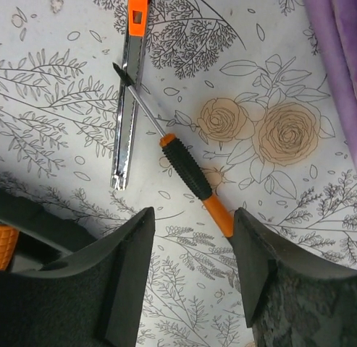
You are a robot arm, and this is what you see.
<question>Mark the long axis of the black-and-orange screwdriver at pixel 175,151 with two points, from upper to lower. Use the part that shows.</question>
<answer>113,63 and 233,234</answer>
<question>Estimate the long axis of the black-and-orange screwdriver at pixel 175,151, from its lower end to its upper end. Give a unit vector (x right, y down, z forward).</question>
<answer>(-0.57, -0.80, -0.20)</answer>
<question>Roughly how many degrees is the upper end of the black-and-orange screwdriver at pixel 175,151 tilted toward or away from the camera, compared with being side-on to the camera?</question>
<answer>9° toward.</answer>
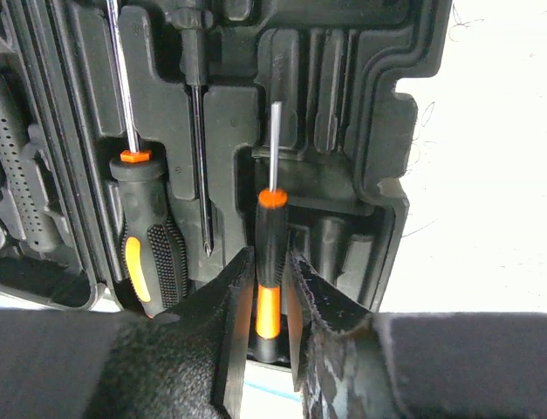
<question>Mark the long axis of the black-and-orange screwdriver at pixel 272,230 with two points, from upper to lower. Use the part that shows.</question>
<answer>277,102 and 266,362</answer>
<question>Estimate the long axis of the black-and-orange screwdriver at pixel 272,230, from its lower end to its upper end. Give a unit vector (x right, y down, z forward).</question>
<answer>(0.04, -0.92, -0.40)</answer>
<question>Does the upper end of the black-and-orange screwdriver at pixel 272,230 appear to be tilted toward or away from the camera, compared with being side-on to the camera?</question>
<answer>Toward.</answer>
